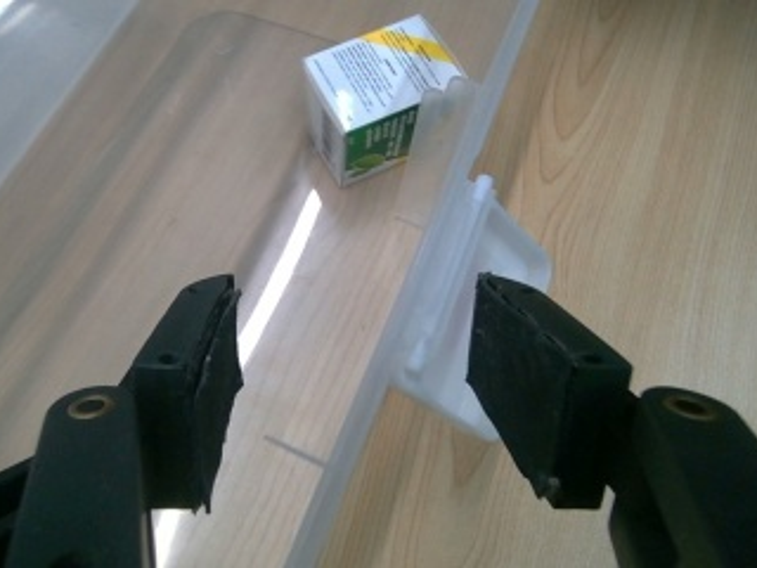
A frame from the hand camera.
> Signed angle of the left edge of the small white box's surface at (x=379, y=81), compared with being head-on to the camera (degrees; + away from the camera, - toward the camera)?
-6
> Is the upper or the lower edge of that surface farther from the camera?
Upper.
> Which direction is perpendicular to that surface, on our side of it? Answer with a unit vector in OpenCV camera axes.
[0.10, -0.31, -0.95]
